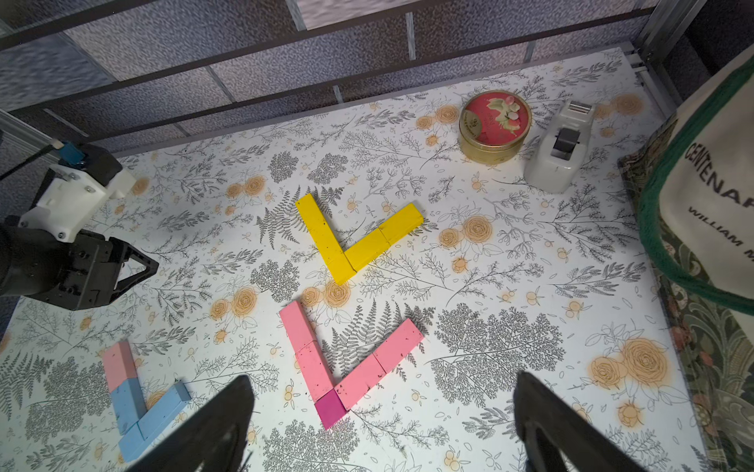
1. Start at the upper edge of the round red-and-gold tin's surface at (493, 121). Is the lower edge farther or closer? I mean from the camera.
Closer
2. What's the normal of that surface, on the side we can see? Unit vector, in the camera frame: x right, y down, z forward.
(-0.19, -0.36, -0.91)
